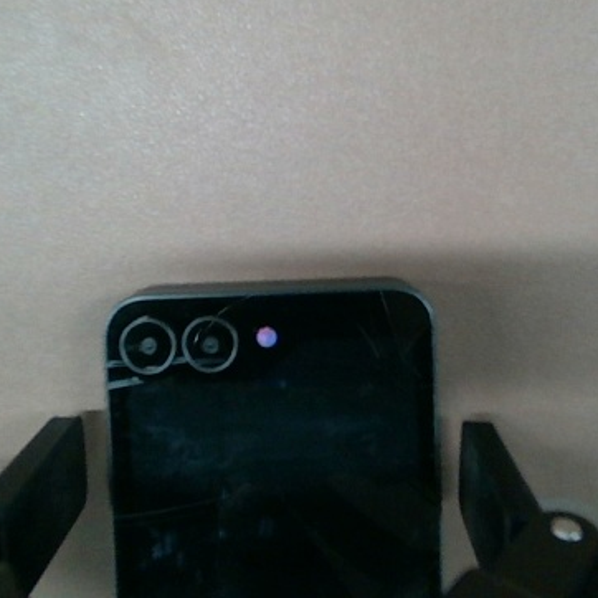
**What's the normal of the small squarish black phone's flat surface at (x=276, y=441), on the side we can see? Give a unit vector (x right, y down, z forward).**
(0.00, 0.16, -0.99)

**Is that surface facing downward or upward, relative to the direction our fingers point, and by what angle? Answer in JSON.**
{"direction": "up", "degrees": 6}

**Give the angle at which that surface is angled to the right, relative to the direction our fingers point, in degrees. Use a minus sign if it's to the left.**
1

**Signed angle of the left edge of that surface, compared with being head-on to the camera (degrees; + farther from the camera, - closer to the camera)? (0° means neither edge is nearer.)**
2

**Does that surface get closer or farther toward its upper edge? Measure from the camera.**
Closer.

